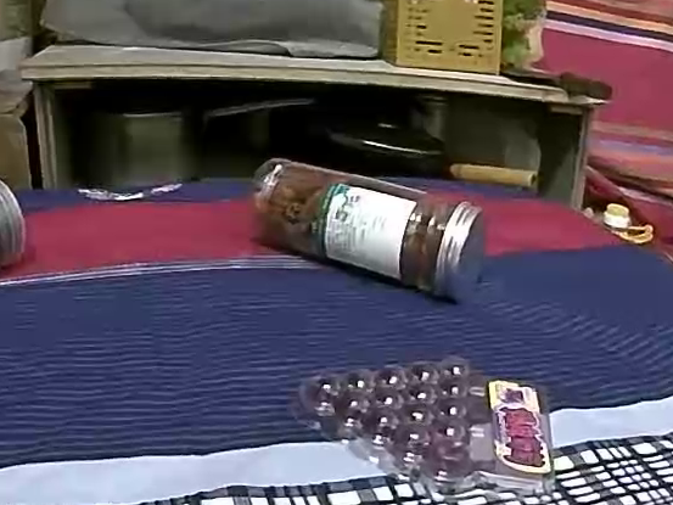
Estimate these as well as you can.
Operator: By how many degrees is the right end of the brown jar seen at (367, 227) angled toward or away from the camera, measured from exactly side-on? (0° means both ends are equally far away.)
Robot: toward by 25 degrees
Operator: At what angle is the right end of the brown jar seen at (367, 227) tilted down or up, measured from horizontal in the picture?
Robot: down by 17 degrees
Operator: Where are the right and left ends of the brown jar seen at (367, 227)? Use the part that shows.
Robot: (482, 263) and (250, 193)
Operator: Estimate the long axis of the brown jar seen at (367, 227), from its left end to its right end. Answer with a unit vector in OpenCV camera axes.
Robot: [0.86, 0.27, -0.44]
